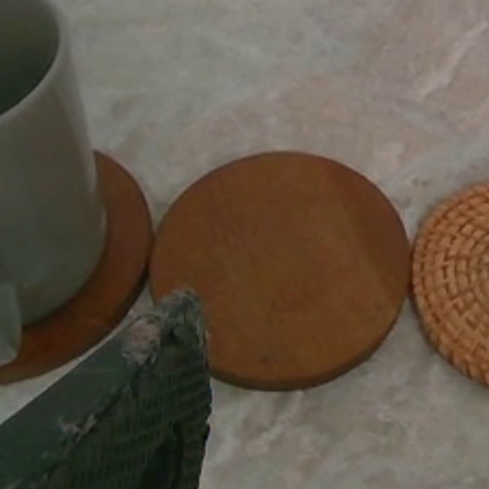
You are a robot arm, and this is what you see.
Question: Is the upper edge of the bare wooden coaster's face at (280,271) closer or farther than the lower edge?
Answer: Farther.

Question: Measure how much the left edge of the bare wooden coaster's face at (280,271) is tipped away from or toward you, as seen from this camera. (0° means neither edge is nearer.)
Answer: 1° away.

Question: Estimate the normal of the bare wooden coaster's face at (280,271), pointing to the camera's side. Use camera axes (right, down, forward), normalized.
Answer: [-0.04, -0.53, -0.85]

